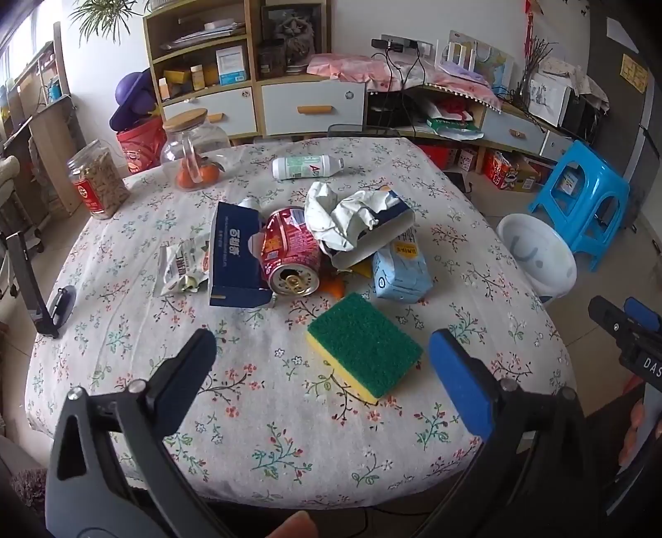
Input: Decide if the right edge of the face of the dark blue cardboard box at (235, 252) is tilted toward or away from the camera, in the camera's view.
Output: away from the camera
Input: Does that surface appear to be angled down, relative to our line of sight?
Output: no
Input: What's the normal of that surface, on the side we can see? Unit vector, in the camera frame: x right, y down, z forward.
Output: (0.63, -0.34, -0.70)
